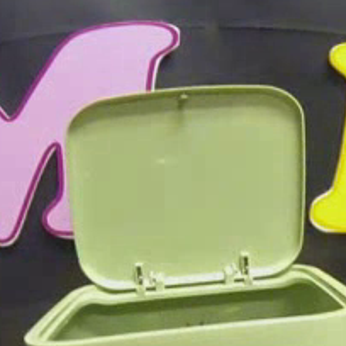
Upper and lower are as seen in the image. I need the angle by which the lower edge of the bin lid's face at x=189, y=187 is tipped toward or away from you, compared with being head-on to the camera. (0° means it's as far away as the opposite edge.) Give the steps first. Normal (right, down, forward): [0.03, -0.07, -1.00]
Result: 2° toward
